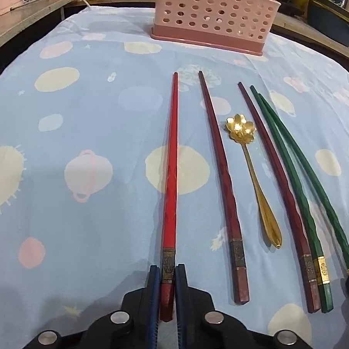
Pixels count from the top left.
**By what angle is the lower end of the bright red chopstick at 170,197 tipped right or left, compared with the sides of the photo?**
2 degrees left

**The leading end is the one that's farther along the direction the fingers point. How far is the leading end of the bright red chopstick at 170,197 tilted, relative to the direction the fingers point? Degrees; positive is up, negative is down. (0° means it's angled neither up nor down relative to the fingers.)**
45

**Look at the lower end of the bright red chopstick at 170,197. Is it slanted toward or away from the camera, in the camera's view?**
toward

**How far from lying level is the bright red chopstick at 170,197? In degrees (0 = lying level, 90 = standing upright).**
1 degree

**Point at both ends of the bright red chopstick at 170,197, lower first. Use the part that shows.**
165,321 and 175,72

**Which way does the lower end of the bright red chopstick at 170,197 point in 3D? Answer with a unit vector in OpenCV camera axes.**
x=-0.02, y=0.79, z=-0.62

